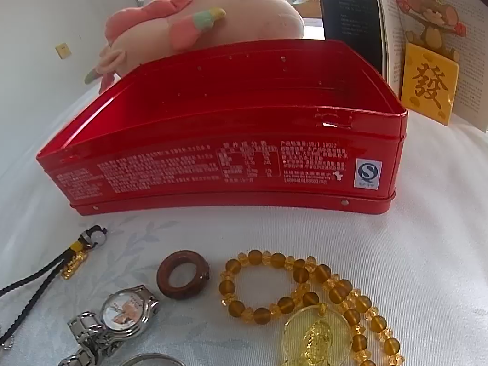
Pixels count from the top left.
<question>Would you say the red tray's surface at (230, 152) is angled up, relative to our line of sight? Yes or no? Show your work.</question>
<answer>Normal (right, down, forward): x=-0.15, y=0.60, z=-0.78
Result: No</answer>
